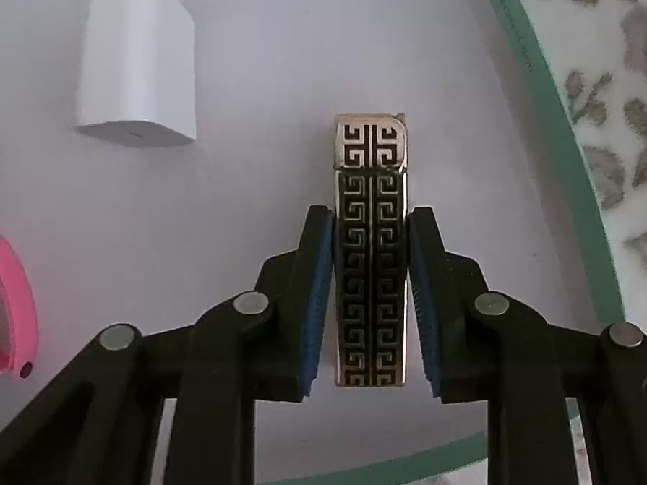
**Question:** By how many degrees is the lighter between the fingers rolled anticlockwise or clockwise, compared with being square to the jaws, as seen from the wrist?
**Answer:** clockwise by 1 deg

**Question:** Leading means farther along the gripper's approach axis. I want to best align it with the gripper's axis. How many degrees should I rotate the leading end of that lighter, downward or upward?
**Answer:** turn it down by 65 deg

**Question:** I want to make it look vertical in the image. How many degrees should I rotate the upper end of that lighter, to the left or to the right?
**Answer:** turn it left by 1 deg

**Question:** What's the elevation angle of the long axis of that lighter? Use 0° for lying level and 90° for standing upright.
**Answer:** 3 deg

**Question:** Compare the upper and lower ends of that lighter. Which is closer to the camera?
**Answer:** upper

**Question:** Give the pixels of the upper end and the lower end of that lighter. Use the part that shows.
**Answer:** column 371, row 114 and column 368, row 387

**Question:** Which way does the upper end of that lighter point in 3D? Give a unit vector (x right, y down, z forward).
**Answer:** [0.01, -0.99, -0.14]

